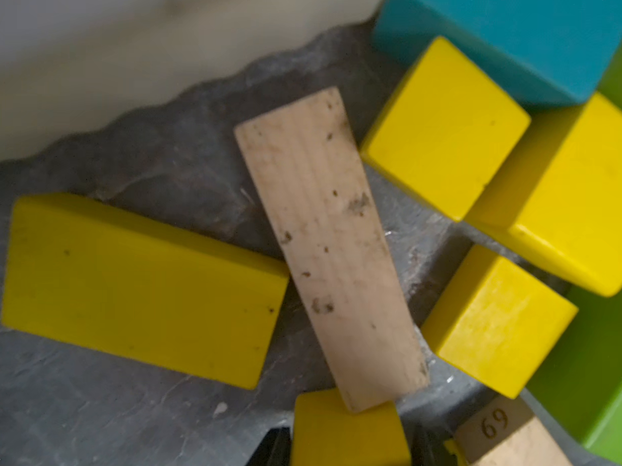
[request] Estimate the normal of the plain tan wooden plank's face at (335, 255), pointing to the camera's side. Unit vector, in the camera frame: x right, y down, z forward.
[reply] (-0.05, 0.19, -0.98)
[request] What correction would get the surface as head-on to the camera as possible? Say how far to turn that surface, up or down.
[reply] turn it 15° up
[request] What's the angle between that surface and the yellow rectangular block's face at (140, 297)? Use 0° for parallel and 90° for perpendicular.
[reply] 2°
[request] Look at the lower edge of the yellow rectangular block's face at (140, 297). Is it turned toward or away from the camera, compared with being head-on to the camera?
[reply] away
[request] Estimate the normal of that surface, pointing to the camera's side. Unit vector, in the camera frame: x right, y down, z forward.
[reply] (-0.02, 0.17, -0.99)
